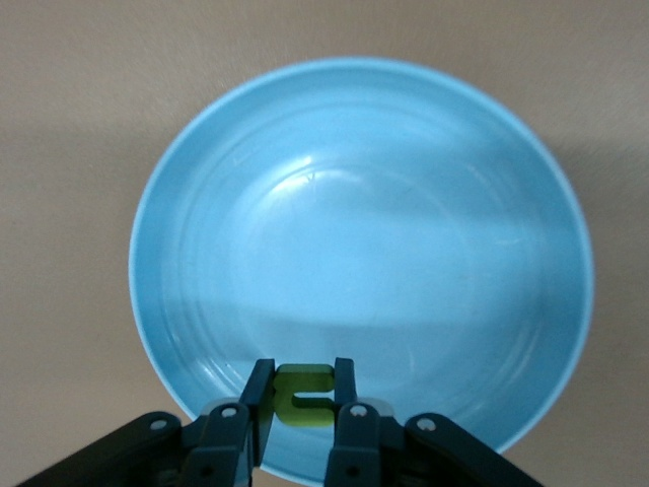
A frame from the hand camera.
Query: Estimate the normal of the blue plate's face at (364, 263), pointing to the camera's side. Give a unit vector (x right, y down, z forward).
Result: [-0.12, 0.26, -0.96]
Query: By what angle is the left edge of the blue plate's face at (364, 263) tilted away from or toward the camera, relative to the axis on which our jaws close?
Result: Away from the camera by 7 degrees.
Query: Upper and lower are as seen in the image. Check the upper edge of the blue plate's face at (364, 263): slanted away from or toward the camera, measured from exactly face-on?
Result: Toward the camera.
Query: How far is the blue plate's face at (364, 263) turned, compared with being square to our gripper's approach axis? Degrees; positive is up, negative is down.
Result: -10
